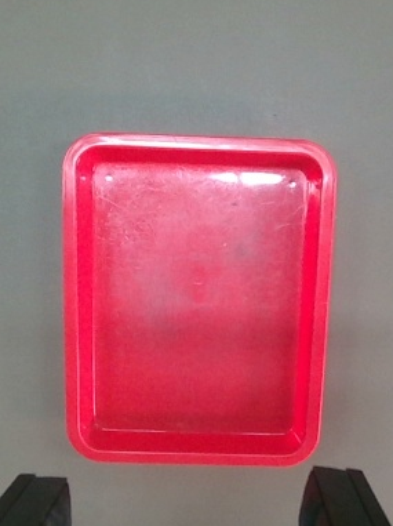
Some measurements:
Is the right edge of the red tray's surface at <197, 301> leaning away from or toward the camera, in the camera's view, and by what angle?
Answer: Toward by 2 degrees.
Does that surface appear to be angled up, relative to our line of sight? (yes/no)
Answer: No.
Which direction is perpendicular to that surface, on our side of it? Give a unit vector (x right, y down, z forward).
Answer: [-0.04, 0.07, -1.00]
